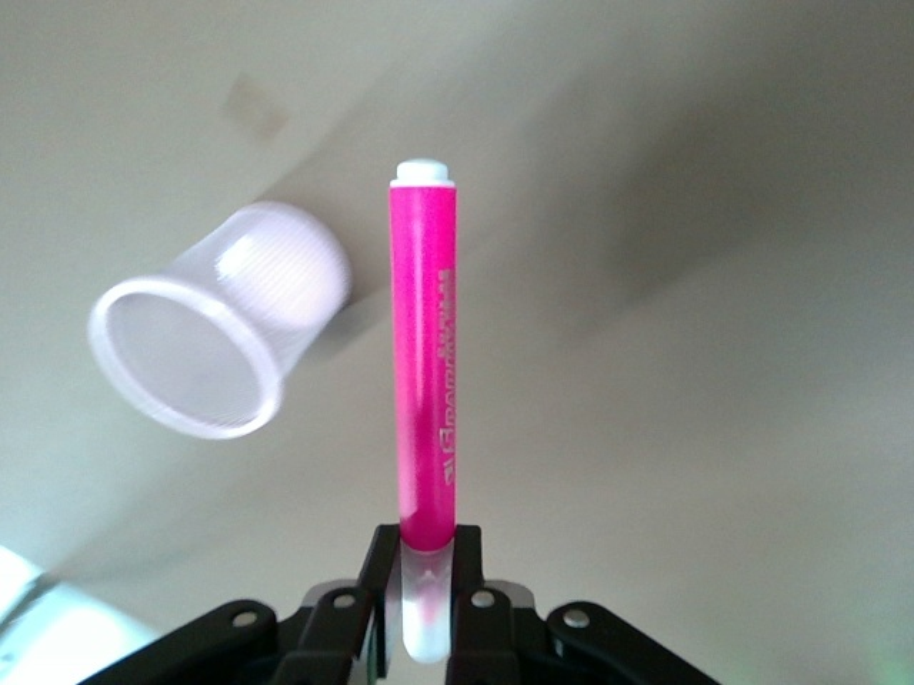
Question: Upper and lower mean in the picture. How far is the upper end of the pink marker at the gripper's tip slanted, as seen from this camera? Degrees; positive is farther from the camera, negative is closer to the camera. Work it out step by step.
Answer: Ends: upper (x=421, y=160); lower (x=426, y=550)
Axis, lower to upper (right, down, forward): x=0.00, y=-0.96, z=-0.28
Result: -20

